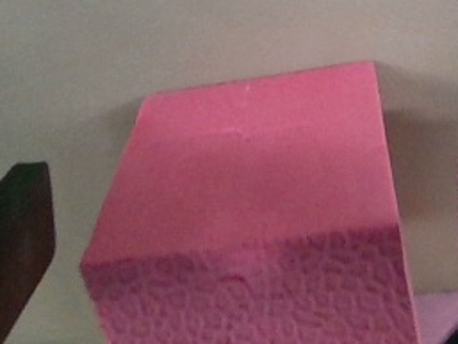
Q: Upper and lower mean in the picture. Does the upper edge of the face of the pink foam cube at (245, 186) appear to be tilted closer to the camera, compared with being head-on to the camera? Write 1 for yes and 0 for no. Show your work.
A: Normal (right, down, forward): [-0.22, -0.78, -0.59]
Result: 0
